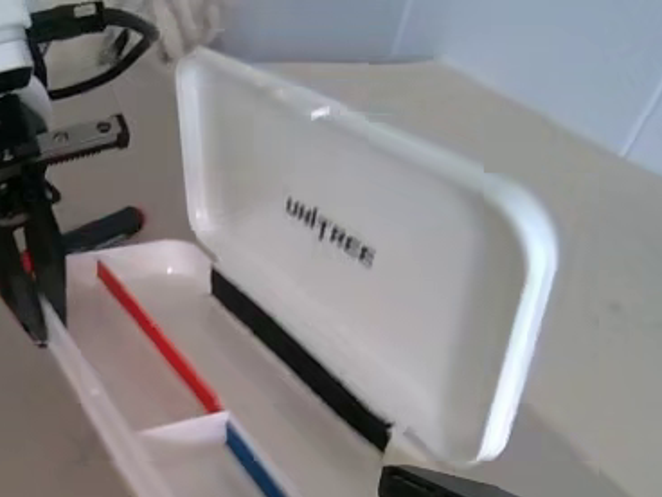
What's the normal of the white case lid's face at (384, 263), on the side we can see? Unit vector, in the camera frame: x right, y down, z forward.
x=-0.82, y=0.21, z=-0.54
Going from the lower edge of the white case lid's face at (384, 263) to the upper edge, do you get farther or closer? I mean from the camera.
closer
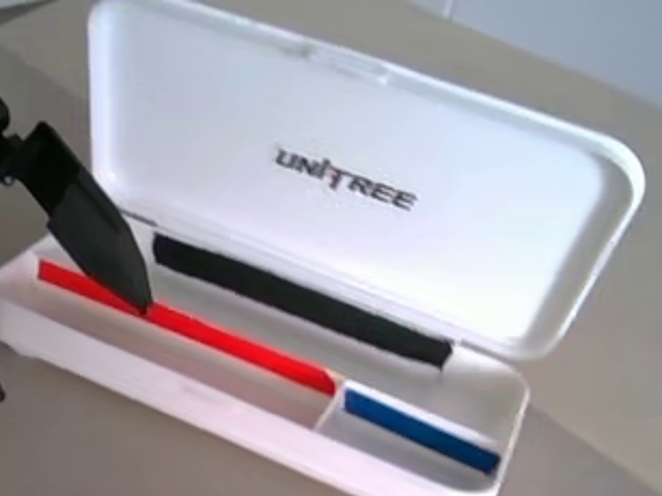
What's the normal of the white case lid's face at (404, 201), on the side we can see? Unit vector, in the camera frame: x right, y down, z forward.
x=-0.32, y=0.46, z=-0.83
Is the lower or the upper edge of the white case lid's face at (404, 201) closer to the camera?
the upper edge
